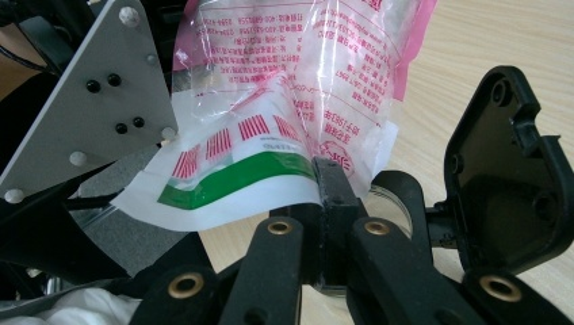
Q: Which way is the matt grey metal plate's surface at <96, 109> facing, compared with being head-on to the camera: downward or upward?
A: Down
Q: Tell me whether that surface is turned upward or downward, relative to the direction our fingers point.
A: Down
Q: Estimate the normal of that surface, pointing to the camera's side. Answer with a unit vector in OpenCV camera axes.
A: x=0.48, y=0.69, z=-0.54
